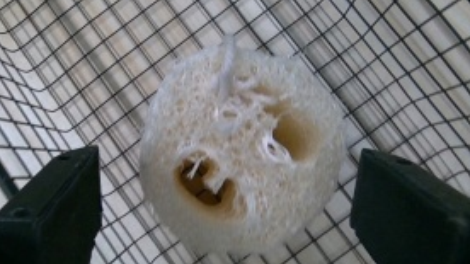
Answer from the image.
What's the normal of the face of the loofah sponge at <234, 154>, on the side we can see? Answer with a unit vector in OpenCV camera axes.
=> x=0.14, y=0.12, z=-0.98
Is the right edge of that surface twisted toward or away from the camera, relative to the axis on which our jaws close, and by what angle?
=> 1 deg away
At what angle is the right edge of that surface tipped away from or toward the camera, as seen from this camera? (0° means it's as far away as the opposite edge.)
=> 8 deg away
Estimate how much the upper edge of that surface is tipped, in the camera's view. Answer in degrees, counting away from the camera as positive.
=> -10
